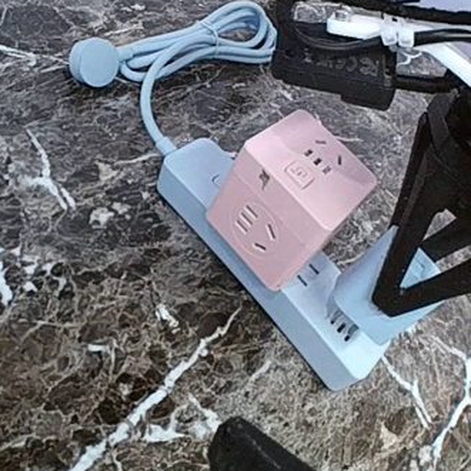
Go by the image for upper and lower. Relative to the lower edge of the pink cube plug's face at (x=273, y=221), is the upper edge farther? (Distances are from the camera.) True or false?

False

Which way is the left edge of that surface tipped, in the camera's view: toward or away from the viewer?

Away

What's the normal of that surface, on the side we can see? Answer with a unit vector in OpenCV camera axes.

[-0.61, 0.41, -0.67]

